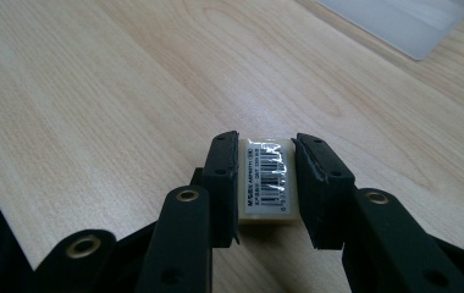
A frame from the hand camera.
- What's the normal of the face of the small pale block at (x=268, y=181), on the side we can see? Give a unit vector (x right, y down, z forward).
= [-0.01, -0.45, -0.89]
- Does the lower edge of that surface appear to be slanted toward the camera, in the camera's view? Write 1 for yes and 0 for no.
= 1
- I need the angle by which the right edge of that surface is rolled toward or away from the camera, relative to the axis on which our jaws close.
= Away from the camera by 1°.
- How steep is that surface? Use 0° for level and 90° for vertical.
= 2°.
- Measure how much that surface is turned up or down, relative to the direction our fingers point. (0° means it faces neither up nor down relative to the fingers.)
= Up by 45°.
